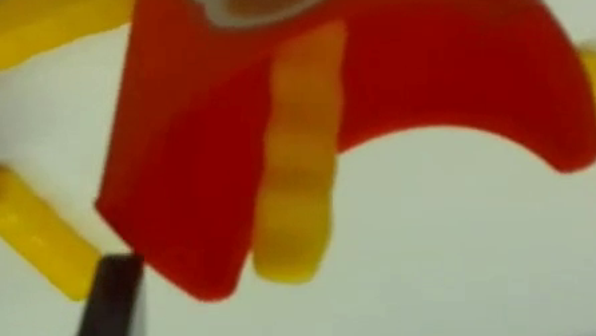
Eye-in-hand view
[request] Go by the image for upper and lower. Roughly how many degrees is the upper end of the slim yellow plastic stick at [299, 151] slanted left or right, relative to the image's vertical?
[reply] right by 6°
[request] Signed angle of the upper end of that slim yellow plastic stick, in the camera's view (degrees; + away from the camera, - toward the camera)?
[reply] 5
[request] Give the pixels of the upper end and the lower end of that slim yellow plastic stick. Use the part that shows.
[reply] [313, 19] and [285, 282]
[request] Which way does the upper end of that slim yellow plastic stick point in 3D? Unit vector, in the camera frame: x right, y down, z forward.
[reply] [0.11, -0.99, 0.06]
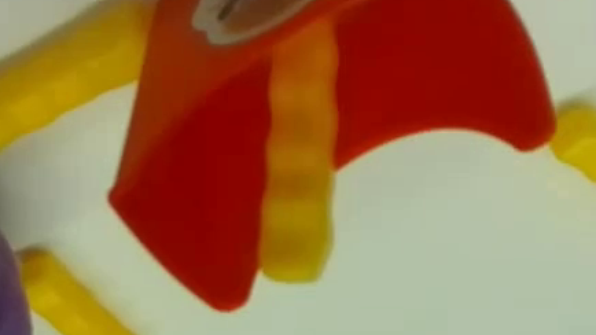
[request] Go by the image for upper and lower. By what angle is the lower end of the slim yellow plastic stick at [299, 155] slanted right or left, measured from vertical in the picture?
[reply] left by 4°
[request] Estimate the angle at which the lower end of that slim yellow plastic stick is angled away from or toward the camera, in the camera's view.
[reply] toward by 13°
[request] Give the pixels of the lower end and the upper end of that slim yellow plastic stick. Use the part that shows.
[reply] [289, 282] and [310, 19]
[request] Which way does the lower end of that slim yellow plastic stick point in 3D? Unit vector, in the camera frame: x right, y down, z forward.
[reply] [-0.08, 0.98, -0.21]
